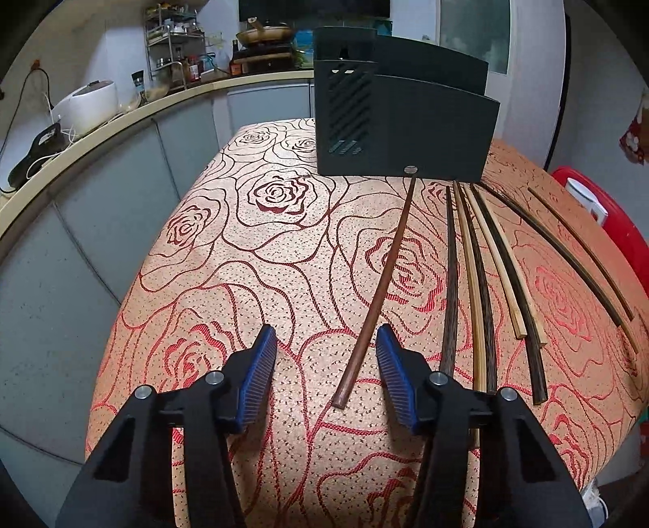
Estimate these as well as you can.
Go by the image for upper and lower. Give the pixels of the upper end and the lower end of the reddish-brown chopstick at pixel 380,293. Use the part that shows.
415,175 and 336,408
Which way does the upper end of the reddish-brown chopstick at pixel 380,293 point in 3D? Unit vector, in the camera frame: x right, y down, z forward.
x=0.39, y=-0.66, z=0.65
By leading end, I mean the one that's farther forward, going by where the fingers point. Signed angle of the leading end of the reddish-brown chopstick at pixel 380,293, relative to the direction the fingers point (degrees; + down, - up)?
-32
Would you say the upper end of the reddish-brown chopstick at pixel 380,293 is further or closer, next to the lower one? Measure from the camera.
further
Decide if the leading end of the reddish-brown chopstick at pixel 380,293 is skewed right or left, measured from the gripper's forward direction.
right
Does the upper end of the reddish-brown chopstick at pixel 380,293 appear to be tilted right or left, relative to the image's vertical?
right
